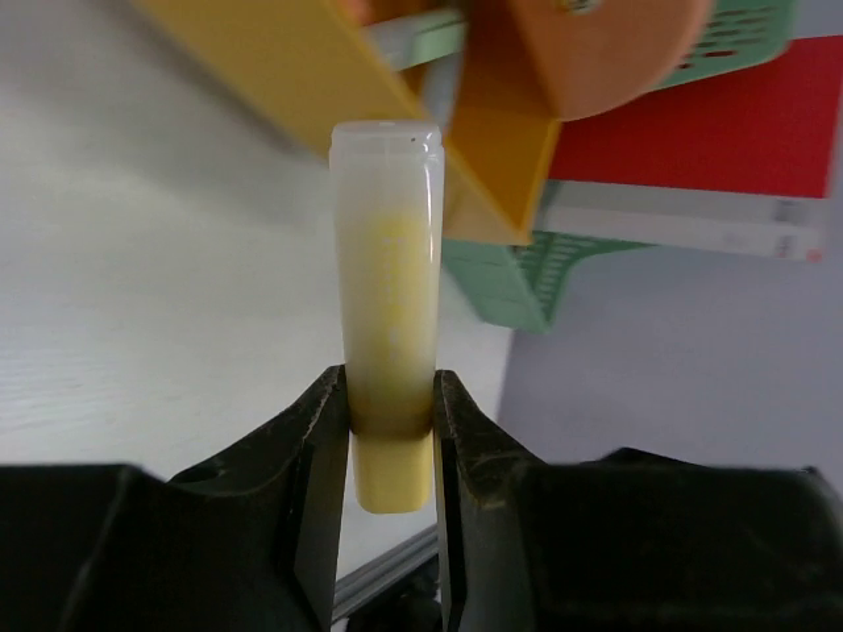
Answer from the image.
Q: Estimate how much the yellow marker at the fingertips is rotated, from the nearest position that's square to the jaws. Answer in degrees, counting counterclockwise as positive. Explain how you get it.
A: Ends: upper [382, 121]; lower [393, 514]
Axis, lower to upper (right, down, forward): [0.00, -0.91, -0.42]
Fingers: [0.00, -0.77, 0.64]
Result: 0
